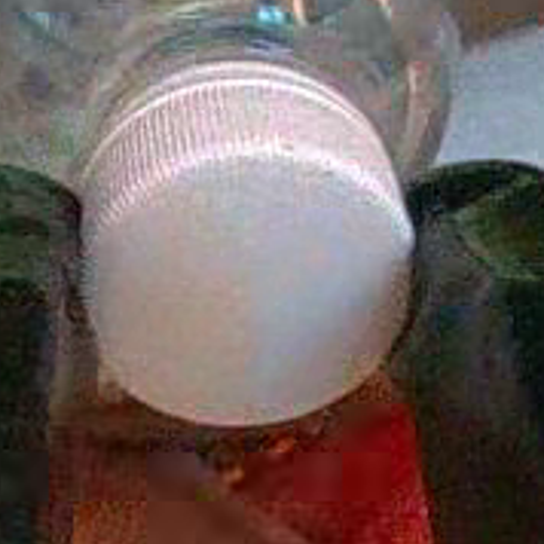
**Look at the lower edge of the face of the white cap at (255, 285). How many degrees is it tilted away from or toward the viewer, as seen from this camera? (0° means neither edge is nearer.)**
23° away from the viewer

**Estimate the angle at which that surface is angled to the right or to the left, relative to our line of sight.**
6° to the right

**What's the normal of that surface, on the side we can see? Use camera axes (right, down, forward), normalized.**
[0.12, 0.37, -0.92]

